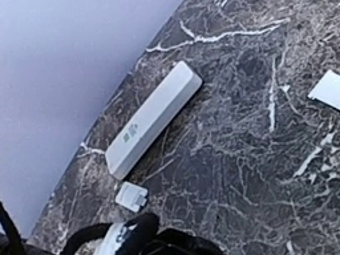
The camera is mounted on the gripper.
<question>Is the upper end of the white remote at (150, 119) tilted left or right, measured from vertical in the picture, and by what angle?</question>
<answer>40° right</answer>
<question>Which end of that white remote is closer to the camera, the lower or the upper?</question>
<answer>the upper end</answer>
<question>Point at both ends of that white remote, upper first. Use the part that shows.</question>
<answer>(193, 70) and (109, 171)</answer>
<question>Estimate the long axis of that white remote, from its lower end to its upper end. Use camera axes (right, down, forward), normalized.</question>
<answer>(0.64, -0.75, -0.17)</answer>
